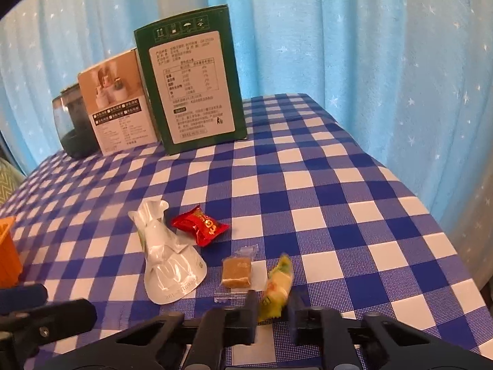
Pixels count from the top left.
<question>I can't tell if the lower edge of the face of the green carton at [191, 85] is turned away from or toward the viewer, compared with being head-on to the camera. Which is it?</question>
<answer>Away from the viewer</answer>
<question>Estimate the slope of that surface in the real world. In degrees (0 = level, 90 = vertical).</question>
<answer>88°</answer>
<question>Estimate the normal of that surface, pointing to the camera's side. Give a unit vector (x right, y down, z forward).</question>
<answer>x=0.07, y=0.53, z=-0.84</answer>
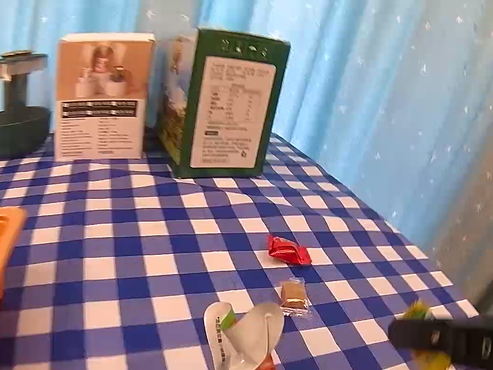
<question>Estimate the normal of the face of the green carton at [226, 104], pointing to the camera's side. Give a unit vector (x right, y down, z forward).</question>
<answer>x=0.38, y=0.44, z=-0.82</answer>
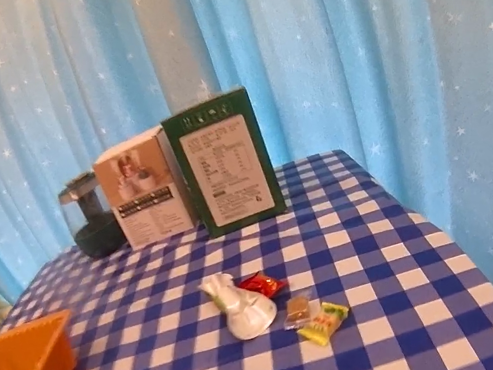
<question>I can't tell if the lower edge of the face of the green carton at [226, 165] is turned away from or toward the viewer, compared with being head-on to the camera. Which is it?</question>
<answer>Away from the viewer</answer>
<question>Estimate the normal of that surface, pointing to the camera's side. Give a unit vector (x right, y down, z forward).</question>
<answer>x=0.05, y=0.29, z=-0.96</answer>
